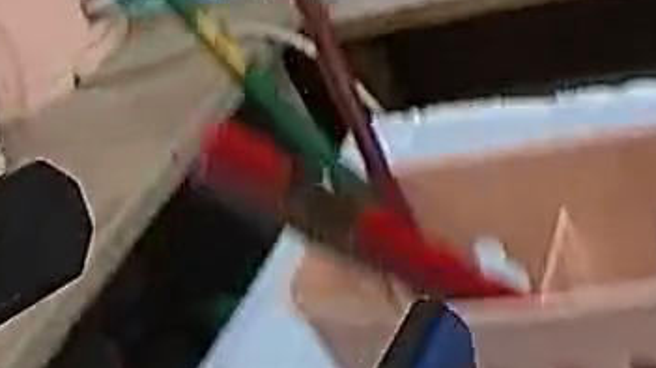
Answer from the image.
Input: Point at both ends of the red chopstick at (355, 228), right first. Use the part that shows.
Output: (512, 305) and (202, 147)
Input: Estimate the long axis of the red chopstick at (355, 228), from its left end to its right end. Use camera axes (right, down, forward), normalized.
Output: (0.83, 0.42, 0.37)
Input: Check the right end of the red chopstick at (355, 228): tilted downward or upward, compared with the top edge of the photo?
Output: Downward
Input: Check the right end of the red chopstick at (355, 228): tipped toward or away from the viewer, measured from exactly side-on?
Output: Away from the viewer
